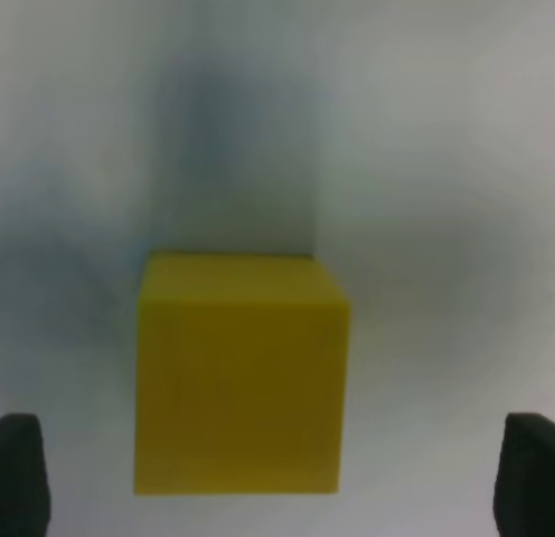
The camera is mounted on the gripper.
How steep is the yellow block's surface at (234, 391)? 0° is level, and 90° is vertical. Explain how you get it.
Normal (right, down, forward): [0.12, 0.18, -0.98]
Up: [0.12, 0.23, -0.97]
Result: 3°
